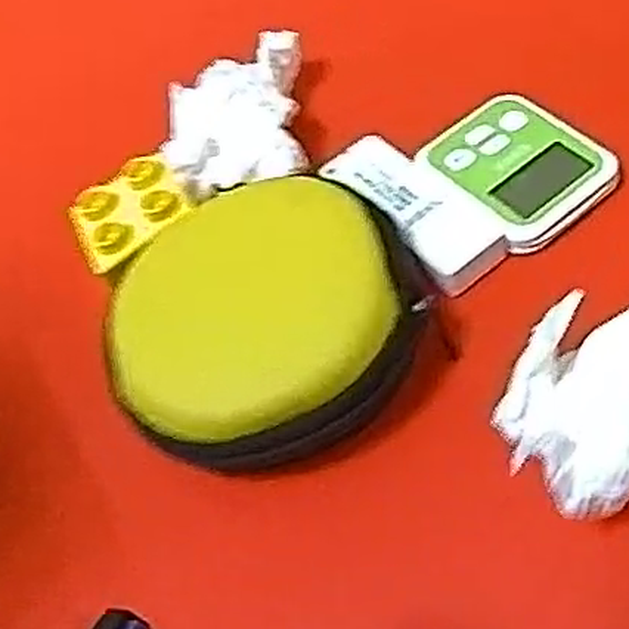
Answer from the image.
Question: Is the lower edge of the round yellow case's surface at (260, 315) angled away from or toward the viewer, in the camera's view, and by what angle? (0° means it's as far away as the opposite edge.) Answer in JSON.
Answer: {"direction": "toward", "degrees": 35}

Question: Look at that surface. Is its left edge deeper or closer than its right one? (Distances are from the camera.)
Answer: deeper

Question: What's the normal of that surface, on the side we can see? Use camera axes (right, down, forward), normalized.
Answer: [-0.30, -0.54, -0.78]

